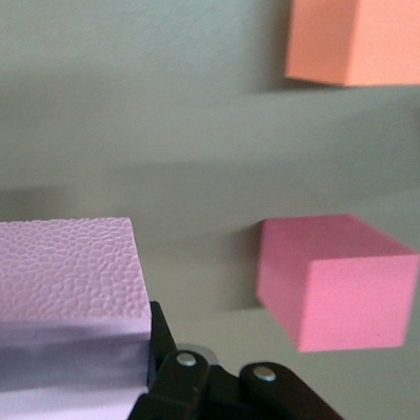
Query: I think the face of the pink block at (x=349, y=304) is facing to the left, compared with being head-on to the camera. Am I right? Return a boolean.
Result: false
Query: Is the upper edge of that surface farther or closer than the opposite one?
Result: closer
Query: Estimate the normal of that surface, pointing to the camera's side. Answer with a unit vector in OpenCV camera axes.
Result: x=0.28, y=0.34, z=-0.90
